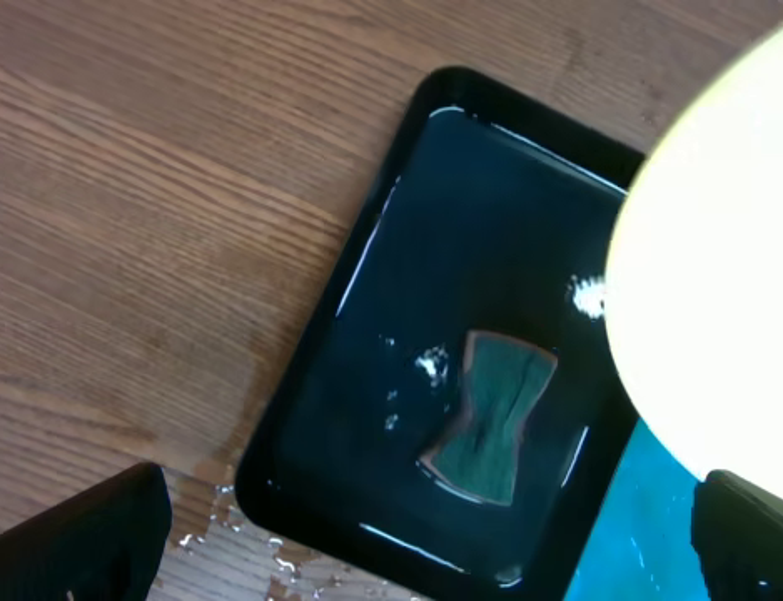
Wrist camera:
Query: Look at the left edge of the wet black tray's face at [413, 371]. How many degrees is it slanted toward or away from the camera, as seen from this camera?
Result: 2 deg toward.
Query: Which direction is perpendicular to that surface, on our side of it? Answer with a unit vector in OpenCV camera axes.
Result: (0.00, -0.05, -1.00)
